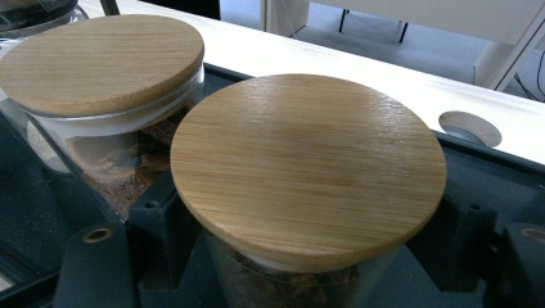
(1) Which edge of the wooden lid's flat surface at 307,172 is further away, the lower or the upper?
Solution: Upper.
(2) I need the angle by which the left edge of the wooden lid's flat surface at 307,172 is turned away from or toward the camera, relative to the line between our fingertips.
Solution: 1 degree toward.
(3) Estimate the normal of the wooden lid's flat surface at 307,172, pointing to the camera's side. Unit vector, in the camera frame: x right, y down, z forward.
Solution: x=0.02, y=-0.71, z=-0.70
